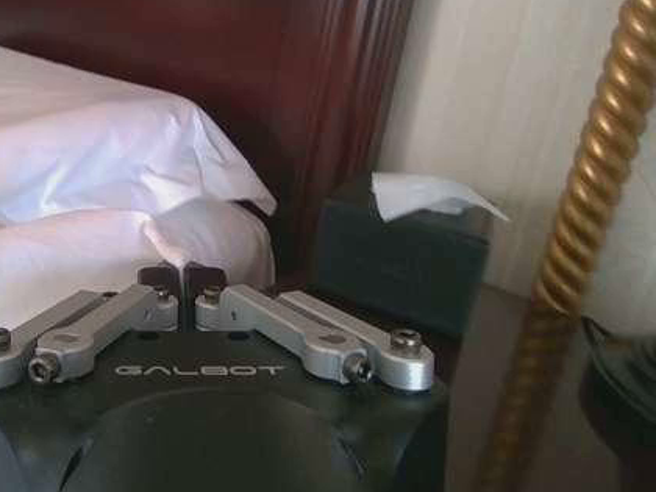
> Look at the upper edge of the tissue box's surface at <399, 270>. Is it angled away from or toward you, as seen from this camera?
Toward.
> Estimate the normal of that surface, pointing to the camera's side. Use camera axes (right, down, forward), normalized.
x=-0.17, y=0.36, z=-0.92
